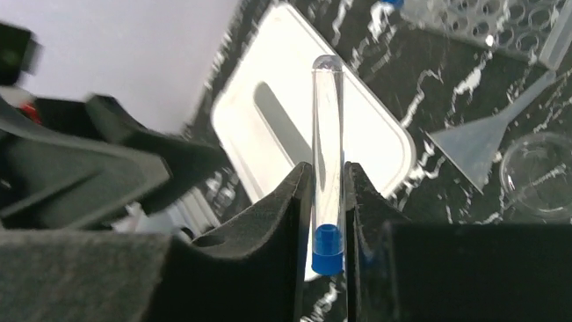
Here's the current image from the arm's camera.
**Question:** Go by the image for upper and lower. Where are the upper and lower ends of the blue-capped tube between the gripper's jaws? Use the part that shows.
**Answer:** (328, 55) and (328, 274)

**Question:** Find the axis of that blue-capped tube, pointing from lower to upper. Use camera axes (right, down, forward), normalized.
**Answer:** [-0.02, -0.96, -0.28]

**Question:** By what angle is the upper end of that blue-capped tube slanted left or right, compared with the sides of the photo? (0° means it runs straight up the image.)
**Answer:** 0 degrees

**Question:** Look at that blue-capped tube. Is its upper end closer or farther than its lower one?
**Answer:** closer

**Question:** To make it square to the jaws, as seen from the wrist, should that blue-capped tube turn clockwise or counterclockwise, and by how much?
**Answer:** turn it 1 degree counterclockwise

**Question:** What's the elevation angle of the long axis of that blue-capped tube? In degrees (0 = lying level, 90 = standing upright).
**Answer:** 13 degrees

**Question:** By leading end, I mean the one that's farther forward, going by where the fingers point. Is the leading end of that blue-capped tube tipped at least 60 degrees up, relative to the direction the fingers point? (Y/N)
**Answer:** N

